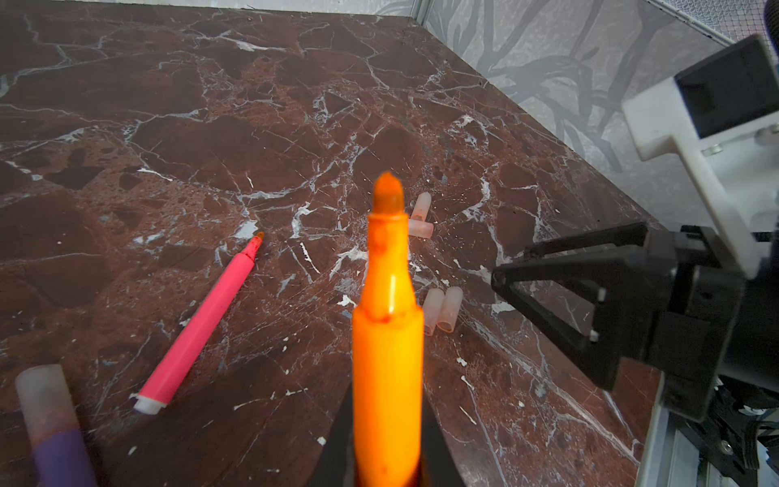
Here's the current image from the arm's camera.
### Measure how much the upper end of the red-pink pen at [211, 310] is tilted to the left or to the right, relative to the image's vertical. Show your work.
Ends: upper [262, 232]; lower [144, 413]
Result: 33° right

